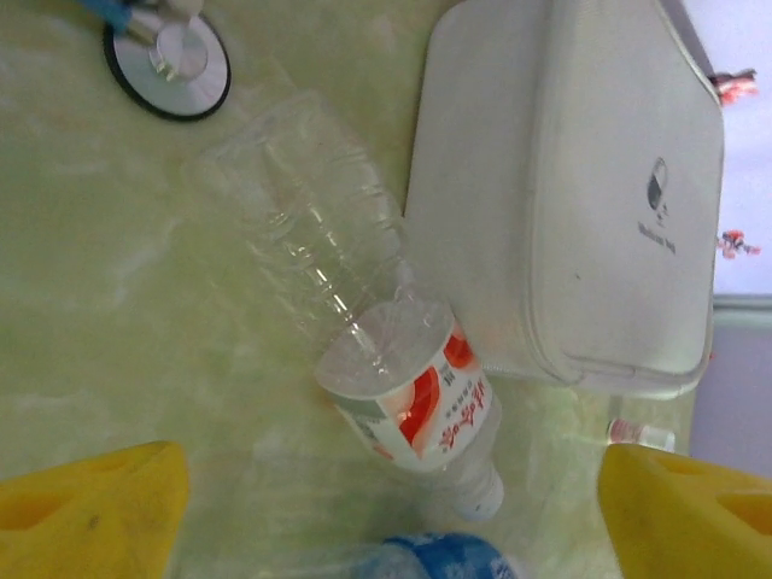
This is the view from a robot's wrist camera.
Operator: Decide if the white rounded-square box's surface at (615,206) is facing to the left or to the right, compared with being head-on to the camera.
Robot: right
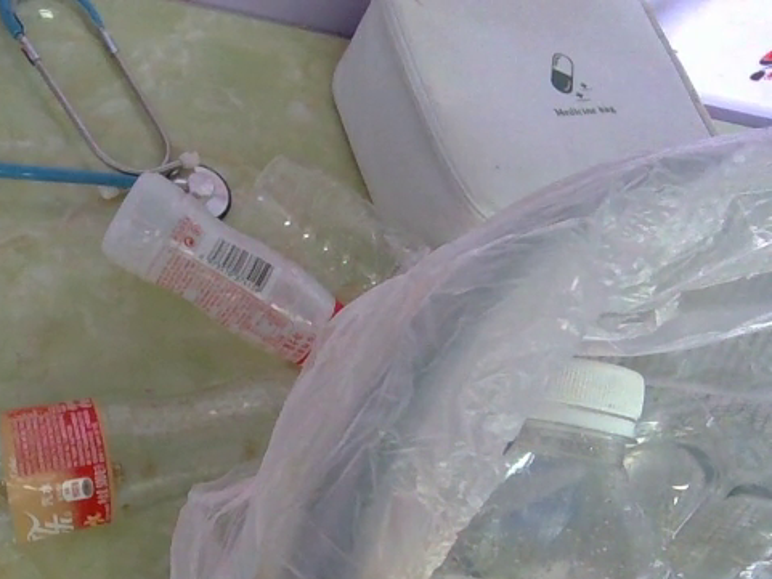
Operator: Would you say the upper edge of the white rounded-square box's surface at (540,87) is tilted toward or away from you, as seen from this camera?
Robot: away
